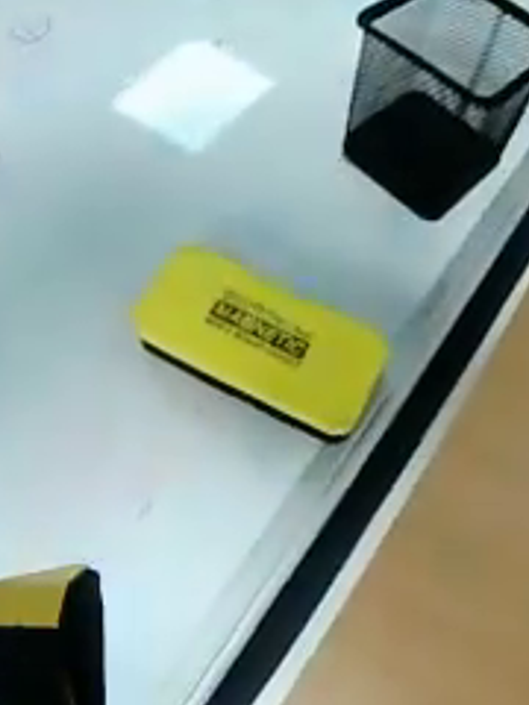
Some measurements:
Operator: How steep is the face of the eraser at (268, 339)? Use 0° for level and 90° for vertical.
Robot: 2°
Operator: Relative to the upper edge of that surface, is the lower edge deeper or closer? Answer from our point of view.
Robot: closer
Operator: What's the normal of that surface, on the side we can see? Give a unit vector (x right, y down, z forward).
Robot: [-0.05, -0.35, -0.94]
